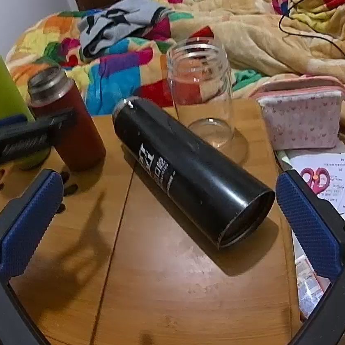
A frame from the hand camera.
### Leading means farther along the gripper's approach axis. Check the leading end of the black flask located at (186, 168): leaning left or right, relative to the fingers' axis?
Left

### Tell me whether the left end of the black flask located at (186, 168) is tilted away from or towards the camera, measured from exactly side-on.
Away

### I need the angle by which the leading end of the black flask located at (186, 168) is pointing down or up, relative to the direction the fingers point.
Up by 13°

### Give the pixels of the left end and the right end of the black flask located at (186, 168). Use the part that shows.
(120, 101) and (253, 231)

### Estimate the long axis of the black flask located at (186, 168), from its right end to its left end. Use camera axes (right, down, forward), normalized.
(-0.54, -0.59, 0.60)

